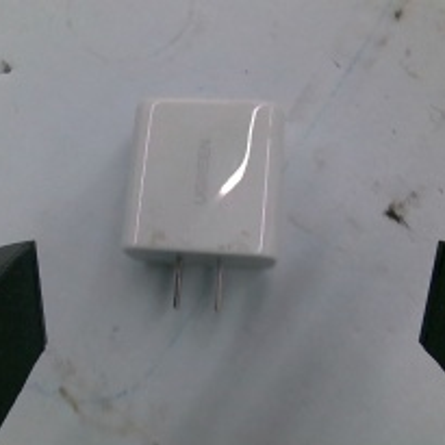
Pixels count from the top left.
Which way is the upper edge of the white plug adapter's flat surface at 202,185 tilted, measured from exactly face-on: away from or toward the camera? Away.
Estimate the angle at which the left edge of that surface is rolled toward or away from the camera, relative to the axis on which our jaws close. 5 deg away.
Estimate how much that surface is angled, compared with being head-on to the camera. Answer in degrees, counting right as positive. -3
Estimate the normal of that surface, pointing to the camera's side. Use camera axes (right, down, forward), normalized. x=-0.02, y=-0.25, z=-0.97
